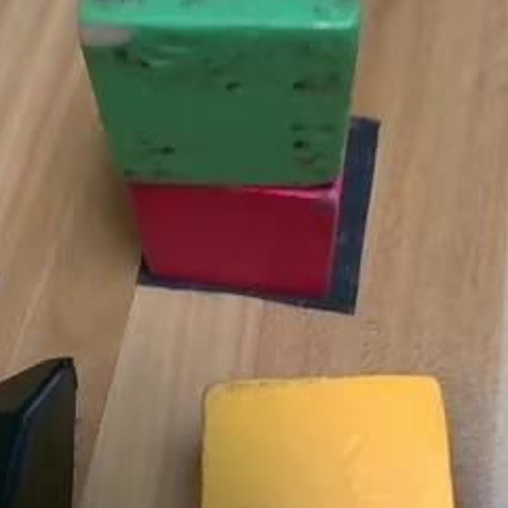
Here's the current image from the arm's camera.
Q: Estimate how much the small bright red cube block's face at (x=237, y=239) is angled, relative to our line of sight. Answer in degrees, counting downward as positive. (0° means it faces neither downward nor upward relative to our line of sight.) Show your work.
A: Normal (right, down, forward): (-0.13, 0.84, -0.53)
Result: 57
